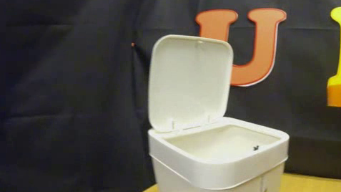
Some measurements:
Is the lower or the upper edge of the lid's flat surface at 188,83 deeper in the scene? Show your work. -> Normal (right, down, forward): x=0.50, y=0.20, z=-0.85
Result: lower
